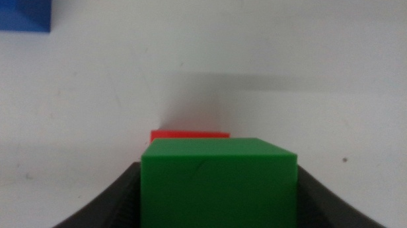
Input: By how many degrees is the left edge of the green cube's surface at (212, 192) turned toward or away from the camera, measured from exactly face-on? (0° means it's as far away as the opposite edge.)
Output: Toward the camera by 6°.
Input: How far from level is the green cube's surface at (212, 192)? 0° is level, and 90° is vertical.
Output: 3°.
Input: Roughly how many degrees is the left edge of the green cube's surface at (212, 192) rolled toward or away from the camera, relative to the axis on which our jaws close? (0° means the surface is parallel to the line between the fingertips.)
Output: Toward the camera by 3°.
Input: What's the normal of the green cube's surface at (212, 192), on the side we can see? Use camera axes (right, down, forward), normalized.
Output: [0.08, 0.03, -1.00]
